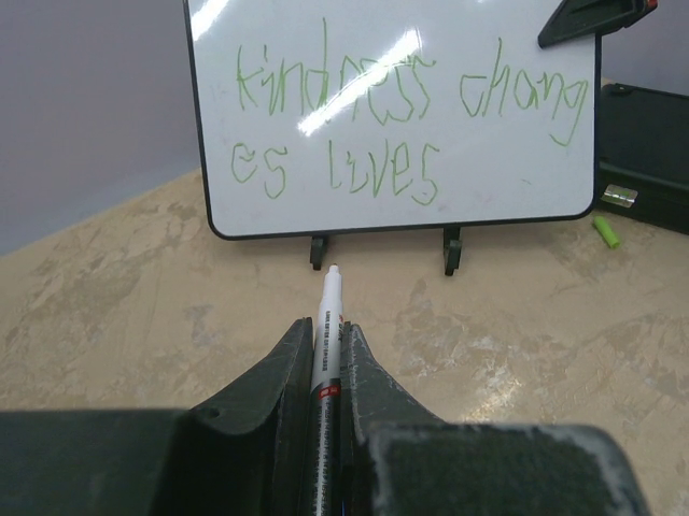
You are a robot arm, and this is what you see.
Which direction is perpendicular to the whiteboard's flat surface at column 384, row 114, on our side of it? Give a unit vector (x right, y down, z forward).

[-0.07, 0.23, -0.97]

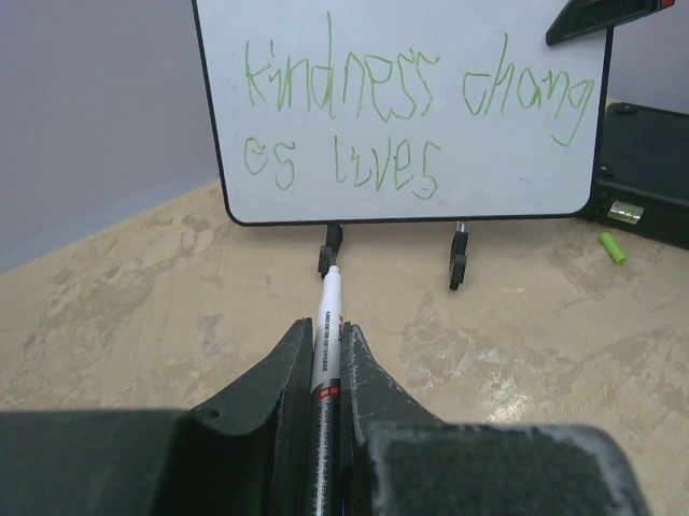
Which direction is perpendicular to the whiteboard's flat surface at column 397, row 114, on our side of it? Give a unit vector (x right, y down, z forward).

[-0.19, 0.32, -0.93]

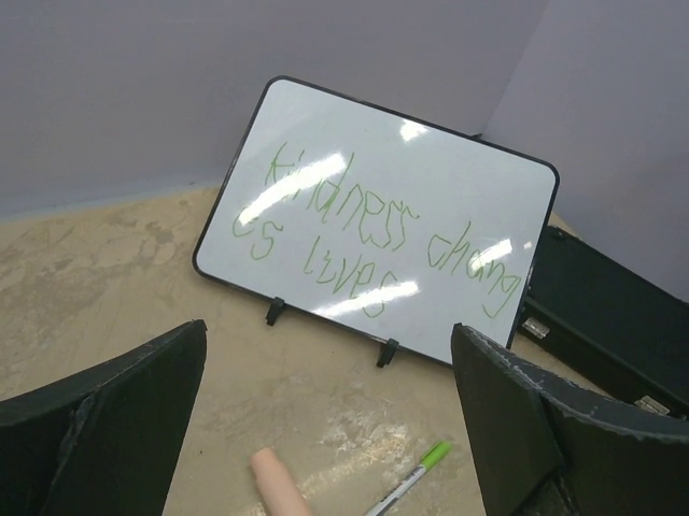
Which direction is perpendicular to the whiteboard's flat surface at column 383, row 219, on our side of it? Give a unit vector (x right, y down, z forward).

[-0.03, -0.16, -0.99]

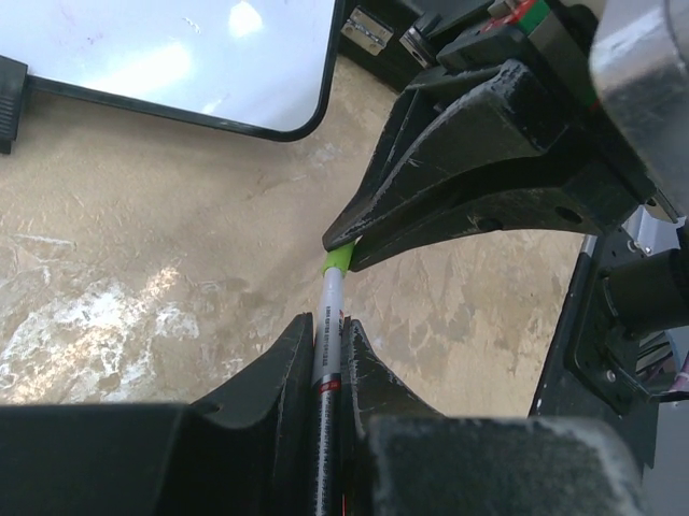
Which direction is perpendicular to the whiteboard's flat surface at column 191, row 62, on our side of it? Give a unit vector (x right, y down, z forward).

[0.44, 0.24, -0.86]

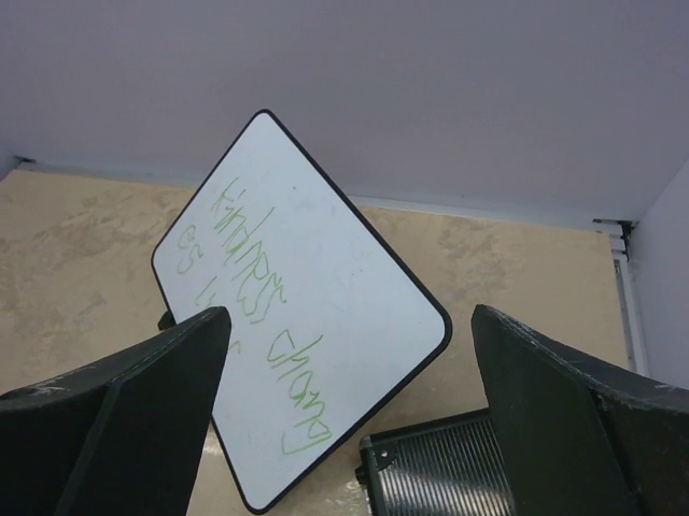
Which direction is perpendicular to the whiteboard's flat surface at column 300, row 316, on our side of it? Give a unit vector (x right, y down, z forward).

[-0.57, -0.23, -0.79]

